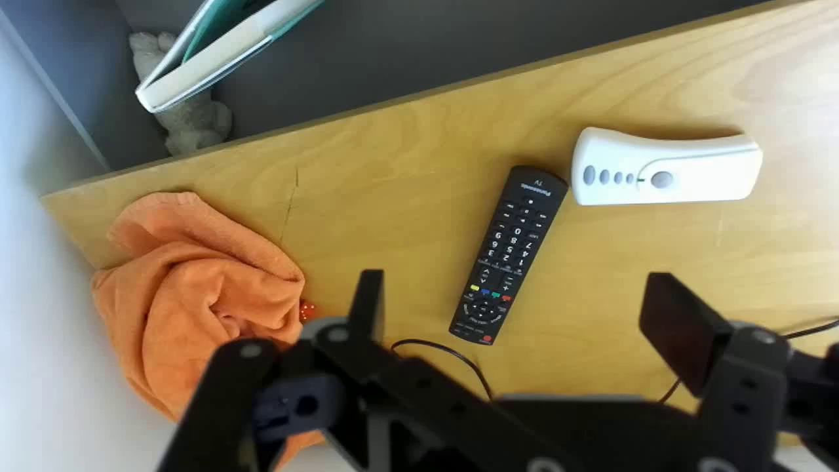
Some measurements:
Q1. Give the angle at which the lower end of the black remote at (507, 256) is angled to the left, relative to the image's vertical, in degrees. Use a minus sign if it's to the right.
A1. 21

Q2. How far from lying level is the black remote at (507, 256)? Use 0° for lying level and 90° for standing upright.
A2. 0°.

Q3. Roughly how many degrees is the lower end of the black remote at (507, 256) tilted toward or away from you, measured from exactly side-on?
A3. Away by 38°.

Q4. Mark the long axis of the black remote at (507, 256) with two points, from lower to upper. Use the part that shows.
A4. (473, 344) and (541, 168)

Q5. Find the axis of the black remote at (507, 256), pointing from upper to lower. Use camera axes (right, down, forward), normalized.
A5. [-0.18, 0.78, 0.60]

